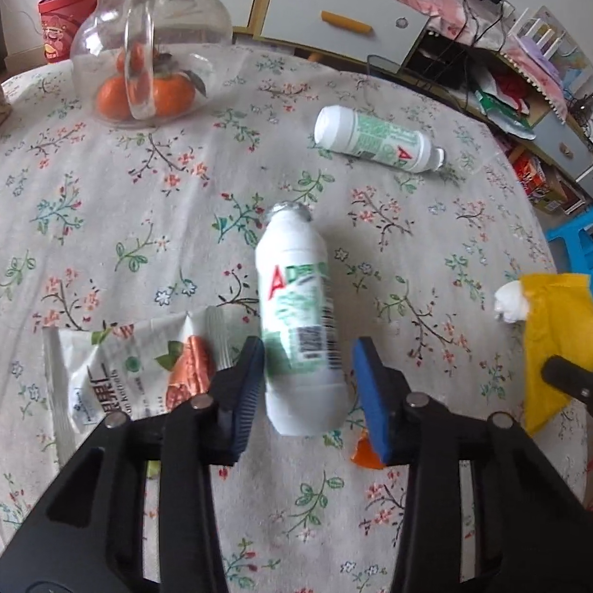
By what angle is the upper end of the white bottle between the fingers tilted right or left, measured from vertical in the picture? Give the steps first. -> Ends: upper (287,202); lower (309,435)
Result: 5 degrees left
